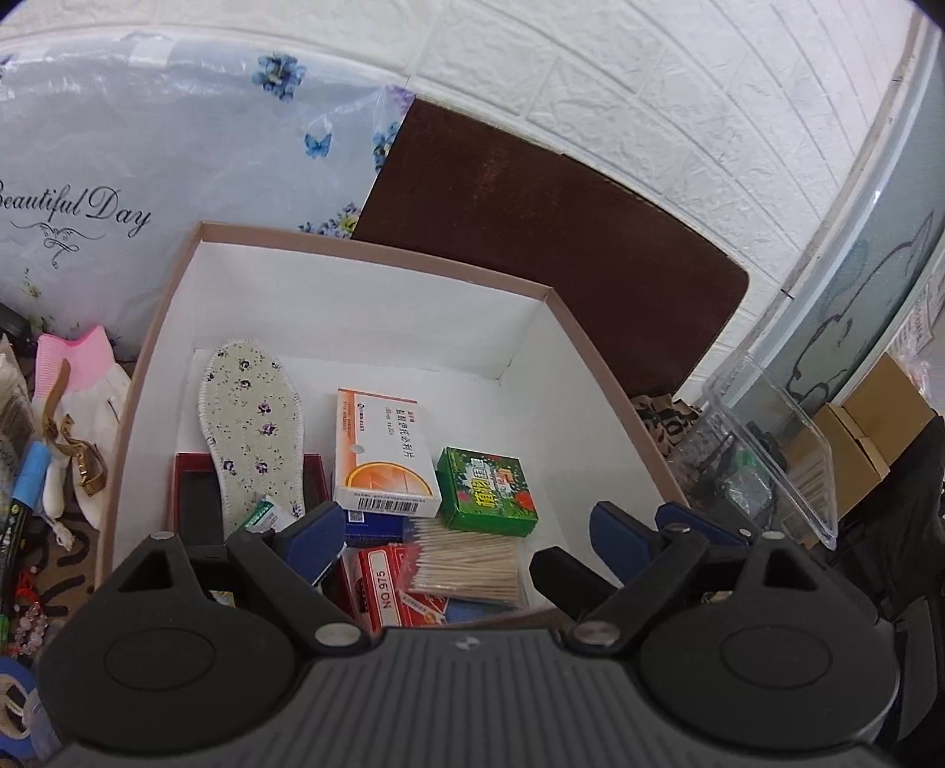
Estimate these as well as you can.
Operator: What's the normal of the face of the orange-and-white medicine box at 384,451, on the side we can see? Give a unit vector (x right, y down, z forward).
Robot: [0.31, -0.85, -0.42]
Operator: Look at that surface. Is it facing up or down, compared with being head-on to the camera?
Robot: Up
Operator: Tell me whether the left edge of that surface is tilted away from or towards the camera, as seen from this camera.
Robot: Towards
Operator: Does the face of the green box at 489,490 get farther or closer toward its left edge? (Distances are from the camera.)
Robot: Closer
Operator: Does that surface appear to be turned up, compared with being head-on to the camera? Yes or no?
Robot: Yes
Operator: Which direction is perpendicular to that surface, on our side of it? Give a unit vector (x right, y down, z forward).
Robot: [0.39, -0.78, -0.48]
